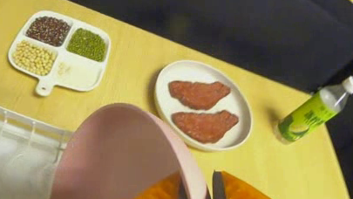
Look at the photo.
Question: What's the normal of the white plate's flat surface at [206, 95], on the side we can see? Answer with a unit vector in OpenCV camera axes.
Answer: x=0.41, y=-0.54, z=-0.74

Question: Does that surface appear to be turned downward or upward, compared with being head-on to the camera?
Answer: Upward.

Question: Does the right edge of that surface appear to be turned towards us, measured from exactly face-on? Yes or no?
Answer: No.

